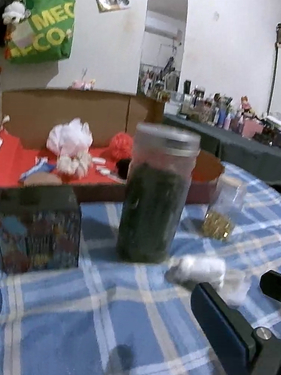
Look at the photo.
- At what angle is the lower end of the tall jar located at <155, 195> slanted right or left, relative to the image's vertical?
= 12 degrees left
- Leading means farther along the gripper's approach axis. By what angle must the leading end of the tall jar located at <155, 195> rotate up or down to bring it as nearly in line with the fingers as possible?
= Turn it 74 degrees up
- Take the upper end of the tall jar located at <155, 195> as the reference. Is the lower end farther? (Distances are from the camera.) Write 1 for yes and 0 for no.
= 1
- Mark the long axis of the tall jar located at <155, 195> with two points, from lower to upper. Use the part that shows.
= <139, 263> and <167, 126>
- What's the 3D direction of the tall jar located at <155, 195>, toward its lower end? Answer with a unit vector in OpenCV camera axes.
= [-0.16, 0.91, 0.37]
